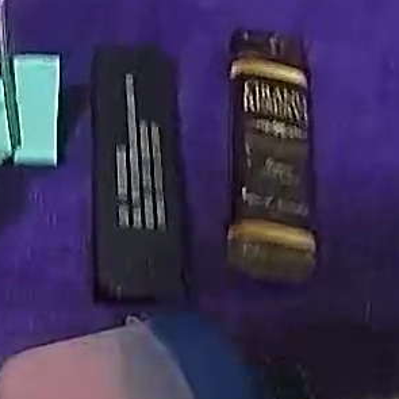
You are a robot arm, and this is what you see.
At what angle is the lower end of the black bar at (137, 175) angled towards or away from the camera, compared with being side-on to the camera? 37 deg towards the camera.
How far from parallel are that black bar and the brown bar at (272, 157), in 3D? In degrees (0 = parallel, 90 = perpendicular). 6 deg.
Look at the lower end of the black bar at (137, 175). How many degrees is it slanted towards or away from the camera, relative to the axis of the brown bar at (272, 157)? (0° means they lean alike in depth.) 0 deg.
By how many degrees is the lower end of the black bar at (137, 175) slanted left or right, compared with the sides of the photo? 2 deg right.
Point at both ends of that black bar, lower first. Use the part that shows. (141, 306) and (133, 45)
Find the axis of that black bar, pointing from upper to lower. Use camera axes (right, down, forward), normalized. x=0.07, y=0.82, z=-0.56
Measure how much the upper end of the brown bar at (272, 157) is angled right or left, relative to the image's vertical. 2 deg left.
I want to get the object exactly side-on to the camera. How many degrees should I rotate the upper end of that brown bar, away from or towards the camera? Turn it 39 deg towards the camera.
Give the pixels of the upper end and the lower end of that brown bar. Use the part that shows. (266, 31) and (275, 283)
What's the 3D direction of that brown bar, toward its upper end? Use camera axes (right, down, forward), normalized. x=0.03, y=-0.82, z=0.57
